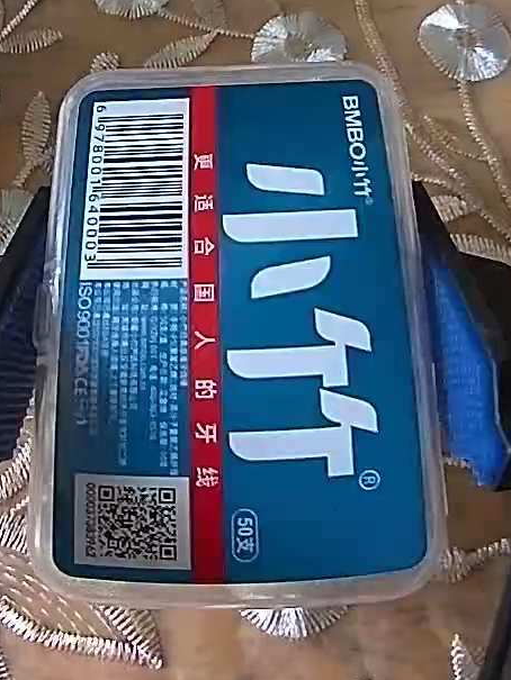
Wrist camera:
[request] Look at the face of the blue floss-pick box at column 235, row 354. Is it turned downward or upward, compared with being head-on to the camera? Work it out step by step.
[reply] Normal (right, down, forward): [-0.01, -0.22, -0.98]
Result: up
